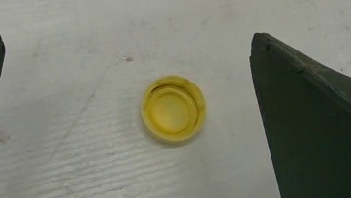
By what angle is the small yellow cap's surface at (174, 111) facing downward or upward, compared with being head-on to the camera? 13° up
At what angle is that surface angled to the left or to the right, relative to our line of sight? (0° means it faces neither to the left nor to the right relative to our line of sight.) 10° right
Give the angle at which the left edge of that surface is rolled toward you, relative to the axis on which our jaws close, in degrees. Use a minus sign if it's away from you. 6
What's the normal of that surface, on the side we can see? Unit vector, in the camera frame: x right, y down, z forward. (0.17, -0.26, -0.95)
